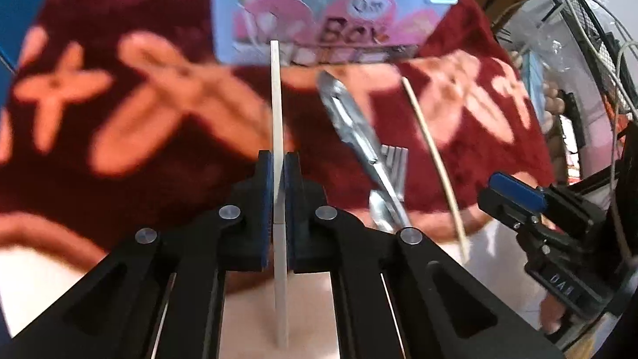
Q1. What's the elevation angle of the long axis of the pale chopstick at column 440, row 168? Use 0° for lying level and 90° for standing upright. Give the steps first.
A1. Ends: lower column 468, row 262; upper column 401, row 76
Axis, upper to lower (right, down, forward): x=0.28, y=0.95, z=-0.12
Up: x=0.28, y=-0.19, z=-0.94
Result: 1 deg

